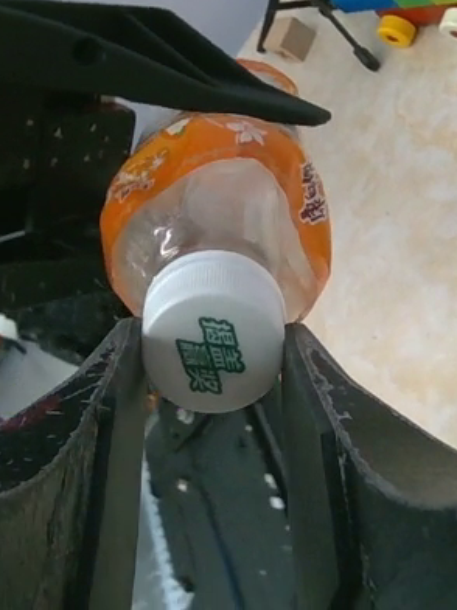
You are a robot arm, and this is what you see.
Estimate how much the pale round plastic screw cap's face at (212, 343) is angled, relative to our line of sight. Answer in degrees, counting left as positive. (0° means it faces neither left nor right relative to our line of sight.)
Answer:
6
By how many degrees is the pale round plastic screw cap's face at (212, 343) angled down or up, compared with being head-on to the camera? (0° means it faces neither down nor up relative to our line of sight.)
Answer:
29 degrees down
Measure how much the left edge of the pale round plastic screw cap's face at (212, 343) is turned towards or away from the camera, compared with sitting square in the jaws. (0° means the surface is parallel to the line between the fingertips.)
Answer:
4 degrees away from the camera
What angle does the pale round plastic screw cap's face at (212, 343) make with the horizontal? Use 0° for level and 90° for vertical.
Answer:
65 degrees
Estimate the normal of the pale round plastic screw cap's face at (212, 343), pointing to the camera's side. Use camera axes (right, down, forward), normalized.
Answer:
(-0.07, 0.44, -0.90)
